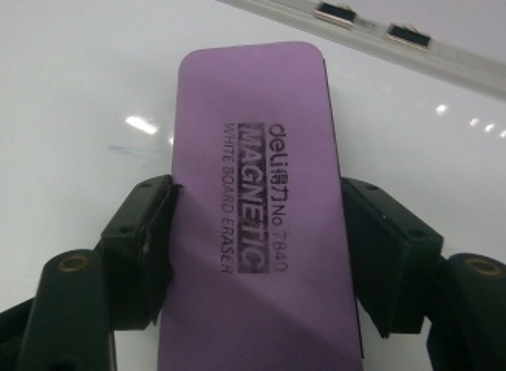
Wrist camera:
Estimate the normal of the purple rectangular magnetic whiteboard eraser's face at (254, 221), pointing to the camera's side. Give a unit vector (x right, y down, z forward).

[-0.03, -0.33, -0.94]

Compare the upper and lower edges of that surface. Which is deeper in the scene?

upper

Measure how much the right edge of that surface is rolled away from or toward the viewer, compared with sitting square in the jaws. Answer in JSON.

{"direction": "toward", "degrees": 7}

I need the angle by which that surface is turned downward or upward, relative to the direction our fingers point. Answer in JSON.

{"direction": "up", "degrees": 37}

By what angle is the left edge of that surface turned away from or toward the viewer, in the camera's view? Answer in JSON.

{"direction": "away", "degrees": 1}

